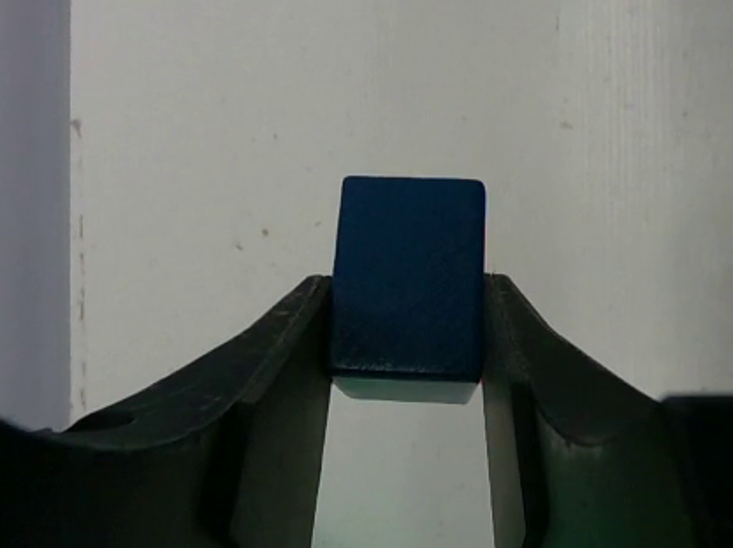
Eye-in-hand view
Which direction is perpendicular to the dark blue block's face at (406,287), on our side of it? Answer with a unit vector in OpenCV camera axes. x=-0.09, y=-0.28, z=-0.95
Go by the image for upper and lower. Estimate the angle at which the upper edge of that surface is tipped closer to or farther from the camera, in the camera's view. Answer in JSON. {"direction": "farther", "degrees": 15}
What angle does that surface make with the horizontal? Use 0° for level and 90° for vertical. 32°.
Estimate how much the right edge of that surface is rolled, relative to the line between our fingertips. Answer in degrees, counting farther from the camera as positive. -1
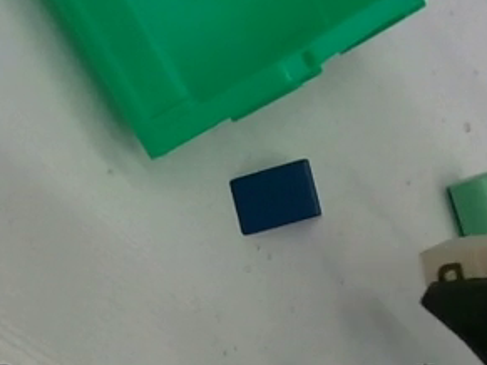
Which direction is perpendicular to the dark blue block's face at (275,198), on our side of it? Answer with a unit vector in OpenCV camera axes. x=-0.07, y=-0.06, z=-1.00
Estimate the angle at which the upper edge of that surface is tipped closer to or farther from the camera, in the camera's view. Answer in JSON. {"direction": "farther", "degrees": 2}
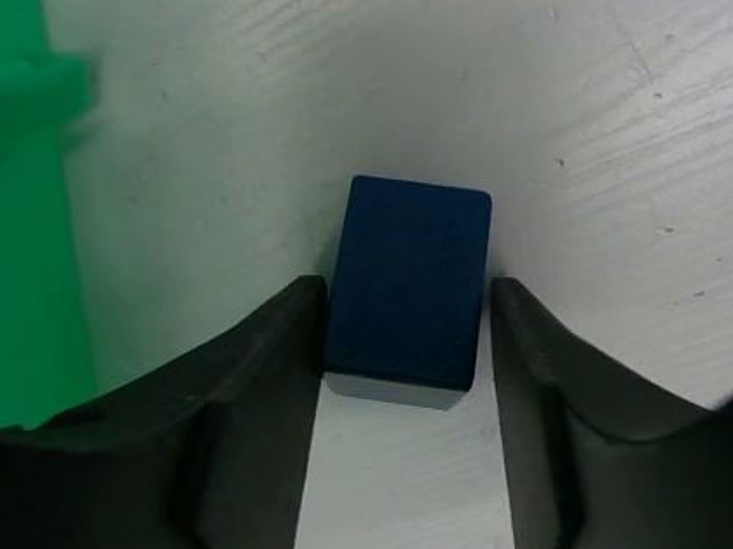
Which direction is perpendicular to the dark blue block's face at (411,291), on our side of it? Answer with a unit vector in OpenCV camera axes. x=-0.06, y=-0.08, z=-0.99
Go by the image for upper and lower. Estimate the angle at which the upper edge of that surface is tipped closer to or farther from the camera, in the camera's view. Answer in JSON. {"direction": "farther", "degrees": 3}
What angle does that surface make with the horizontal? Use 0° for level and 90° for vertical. 34°.
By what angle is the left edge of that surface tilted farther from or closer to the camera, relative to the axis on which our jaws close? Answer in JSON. {"direction": "closer", "degrees": 1}
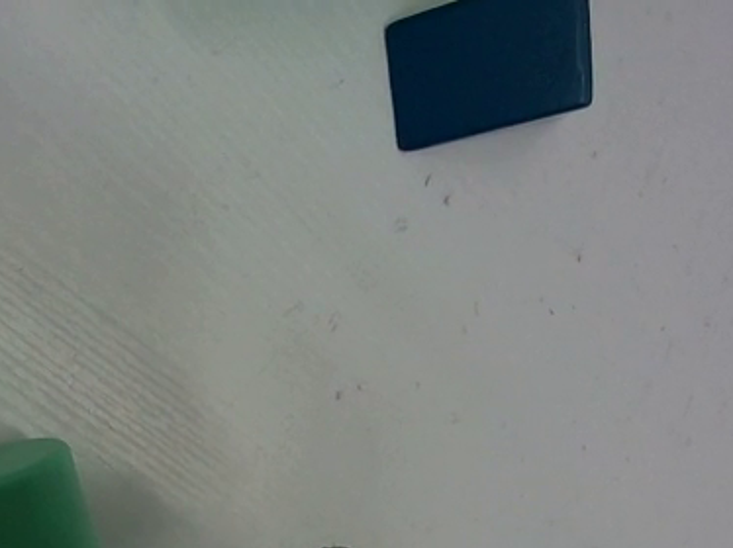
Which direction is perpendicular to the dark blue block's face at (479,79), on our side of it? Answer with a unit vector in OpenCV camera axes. x=-0.03, y=0.16, z=-0.99
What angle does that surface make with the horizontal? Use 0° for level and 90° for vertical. 44°.
